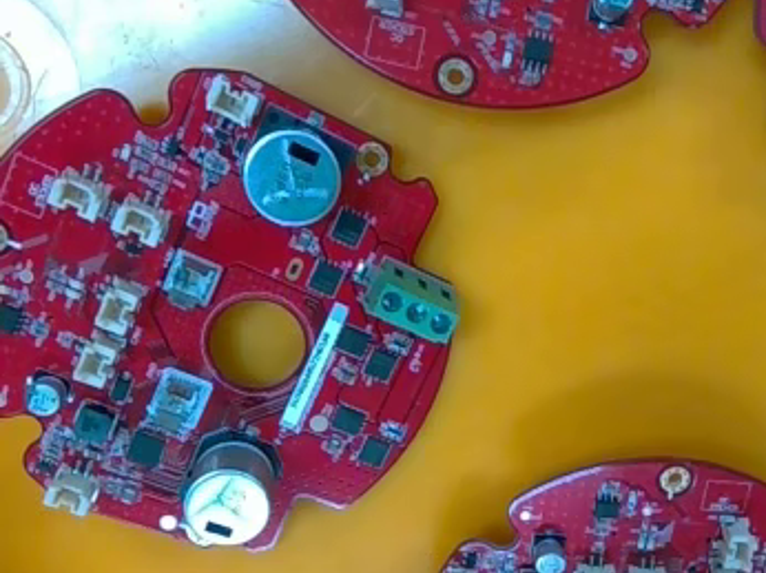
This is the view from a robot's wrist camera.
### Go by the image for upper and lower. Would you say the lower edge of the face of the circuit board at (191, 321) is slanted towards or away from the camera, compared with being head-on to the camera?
Away from the camera.

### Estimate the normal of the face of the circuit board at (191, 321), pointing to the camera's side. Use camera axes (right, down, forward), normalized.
x=0.09, y=0.23, z=-0.97

